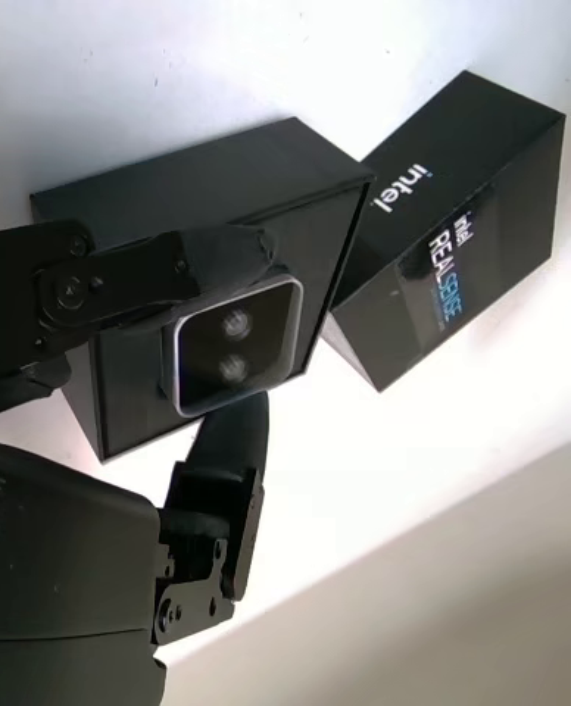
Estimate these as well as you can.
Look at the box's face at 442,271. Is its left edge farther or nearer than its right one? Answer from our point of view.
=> Nearer.
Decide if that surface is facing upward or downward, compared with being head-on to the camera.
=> Down.
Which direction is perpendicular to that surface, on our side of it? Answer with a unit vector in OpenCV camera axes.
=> (0.60, 0.64, -0.48)
